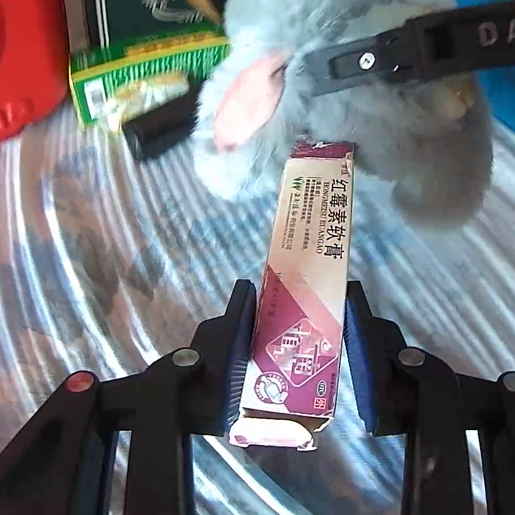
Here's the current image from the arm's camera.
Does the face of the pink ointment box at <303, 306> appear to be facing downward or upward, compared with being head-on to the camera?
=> upward
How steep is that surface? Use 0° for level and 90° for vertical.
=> 11°
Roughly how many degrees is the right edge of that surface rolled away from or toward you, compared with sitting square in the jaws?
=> 0°
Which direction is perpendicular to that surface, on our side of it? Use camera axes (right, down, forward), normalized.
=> (-0.08, -0.41, -0.91)
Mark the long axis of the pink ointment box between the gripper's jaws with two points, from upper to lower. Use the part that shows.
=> <324, 140> and <280, 453>
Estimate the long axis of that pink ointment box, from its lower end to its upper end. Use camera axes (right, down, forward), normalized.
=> (0.19, -0.90, 0.39)
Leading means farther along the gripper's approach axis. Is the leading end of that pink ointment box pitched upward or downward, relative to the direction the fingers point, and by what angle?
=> upward by 41°
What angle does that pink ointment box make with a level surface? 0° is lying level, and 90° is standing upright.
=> 8°
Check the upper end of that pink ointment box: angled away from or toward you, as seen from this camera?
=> away from me
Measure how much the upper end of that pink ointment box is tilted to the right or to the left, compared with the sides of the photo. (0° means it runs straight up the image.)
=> to the right by 8°
